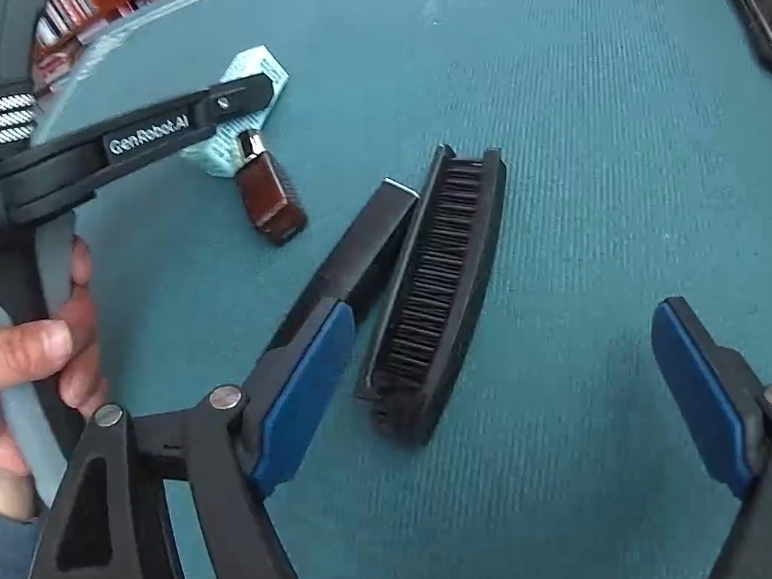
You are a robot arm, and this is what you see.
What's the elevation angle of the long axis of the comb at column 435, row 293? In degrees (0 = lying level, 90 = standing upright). 0°
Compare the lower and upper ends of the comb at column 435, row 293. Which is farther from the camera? The upper end
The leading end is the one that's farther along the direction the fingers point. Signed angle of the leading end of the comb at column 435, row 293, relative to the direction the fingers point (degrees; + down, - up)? -45
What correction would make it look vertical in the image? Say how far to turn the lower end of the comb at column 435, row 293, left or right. Turn it 16° right
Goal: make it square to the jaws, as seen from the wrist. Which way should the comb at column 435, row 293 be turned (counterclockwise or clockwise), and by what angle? Turn it 18° counterclockwise
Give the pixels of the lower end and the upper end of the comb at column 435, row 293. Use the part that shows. column 393, row 443 and column 480, row 143
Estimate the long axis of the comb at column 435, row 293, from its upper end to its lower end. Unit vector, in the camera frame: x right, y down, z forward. x=-0.31, y=0.92, z=-0.22
